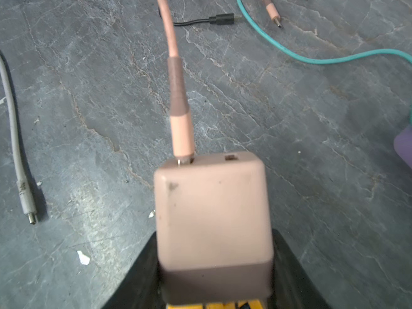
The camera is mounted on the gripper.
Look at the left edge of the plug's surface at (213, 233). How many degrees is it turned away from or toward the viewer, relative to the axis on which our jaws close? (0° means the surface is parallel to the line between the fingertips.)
1 deg toward the viewer.
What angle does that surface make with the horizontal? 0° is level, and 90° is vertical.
14 deg.
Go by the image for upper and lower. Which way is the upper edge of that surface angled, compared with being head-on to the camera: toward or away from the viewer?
Toward the viewer.
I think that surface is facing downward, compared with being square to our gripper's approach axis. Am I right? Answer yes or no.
No.
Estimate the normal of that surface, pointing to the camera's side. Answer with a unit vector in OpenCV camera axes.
(-0.01, 0.11, -0.99)
